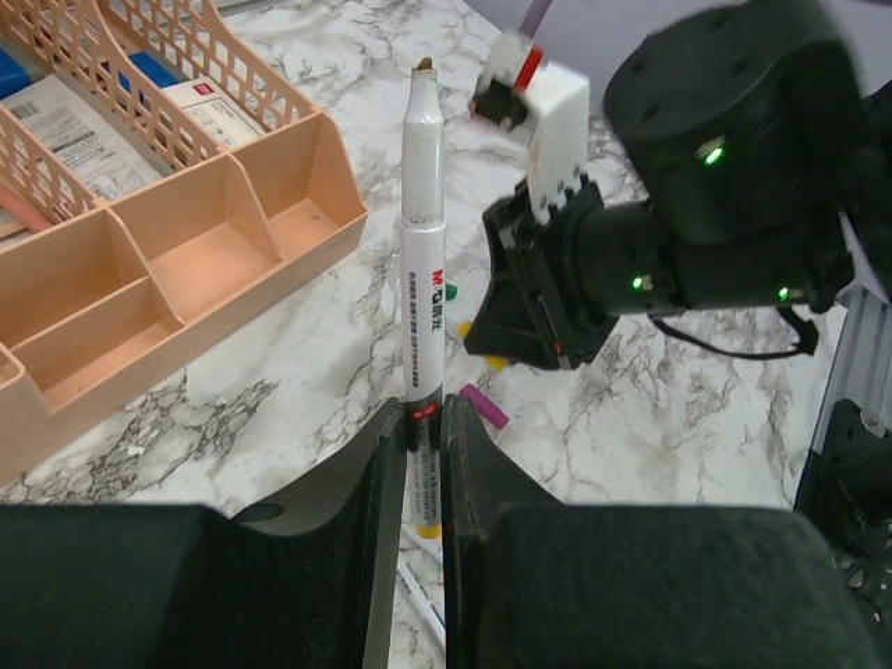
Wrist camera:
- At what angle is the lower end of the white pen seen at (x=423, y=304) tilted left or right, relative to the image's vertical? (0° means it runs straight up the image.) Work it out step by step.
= Ends: lower (x=427, y=538); upper (x=420, y=57)
Result: 1 deg right
